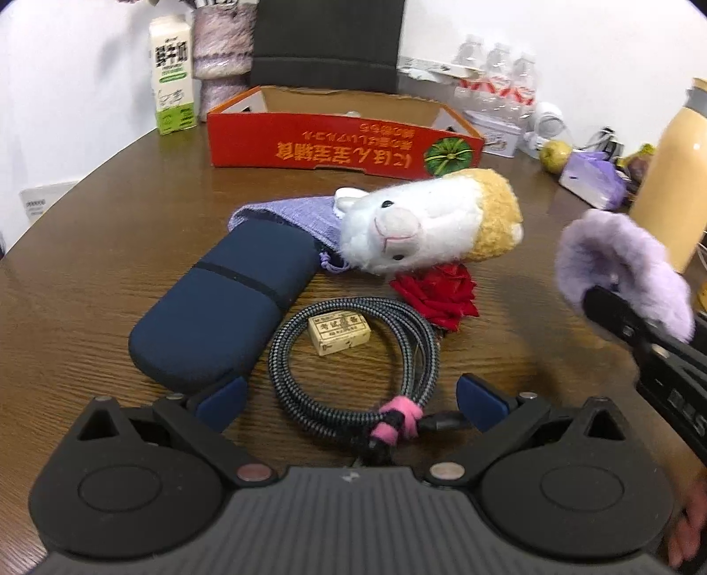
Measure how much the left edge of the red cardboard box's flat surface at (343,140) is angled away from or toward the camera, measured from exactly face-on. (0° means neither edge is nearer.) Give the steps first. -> Normal (right, down, forward): x=-0.02, y=0.70, z=-0.71
Result: 3 degrees away
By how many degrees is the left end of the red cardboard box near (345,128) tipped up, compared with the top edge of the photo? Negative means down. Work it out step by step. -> Ends: left (207,124); right (482,152)
Result: 6
